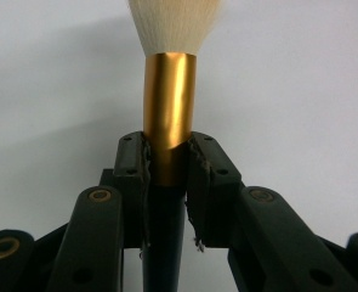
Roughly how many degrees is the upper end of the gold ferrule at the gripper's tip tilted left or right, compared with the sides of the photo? 1° right.
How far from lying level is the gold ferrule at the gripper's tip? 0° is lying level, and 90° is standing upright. 29°.
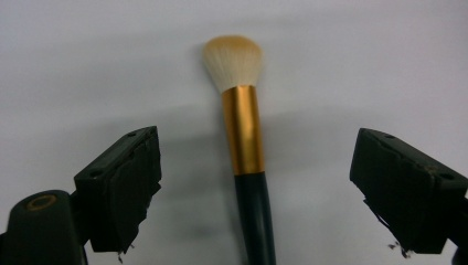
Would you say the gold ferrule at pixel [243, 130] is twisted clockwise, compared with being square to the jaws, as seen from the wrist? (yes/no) No.
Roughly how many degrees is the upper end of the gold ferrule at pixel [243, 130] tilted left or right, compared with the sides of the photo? 10° left.
